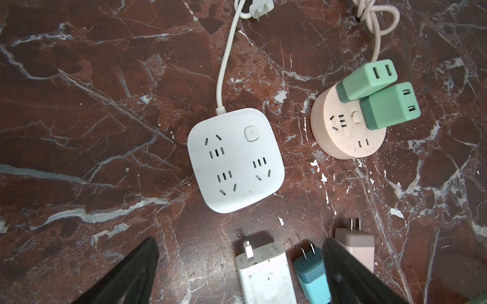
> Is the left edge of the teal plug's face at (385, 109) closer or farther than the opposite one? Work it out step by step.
Normal (right, down, forward): (-0.90, 0.27, -0.33)
Result: farther
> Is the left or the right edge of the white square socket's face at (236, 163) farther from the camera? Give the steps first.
Normal (right, down, forward): (0.22, -0.12, -0.97)
Result: the right edge
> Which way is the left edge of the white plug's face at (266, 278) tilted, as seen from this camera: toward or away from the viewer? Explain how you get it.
Normal (right, down, forward): (0.21, -0.11, -0.97)
Result: toward the viewer
